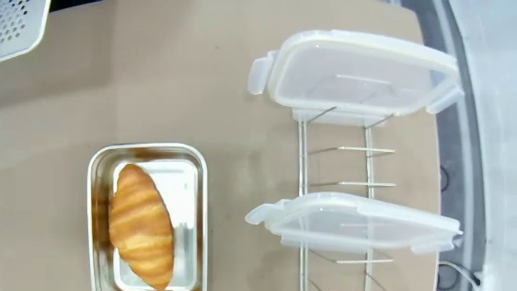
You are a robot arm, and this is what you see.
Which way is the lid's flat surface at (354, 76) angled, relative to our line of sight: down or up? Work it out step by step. Normal (right, down, forward): (0.02, 0.96, -0.26)
Result: down
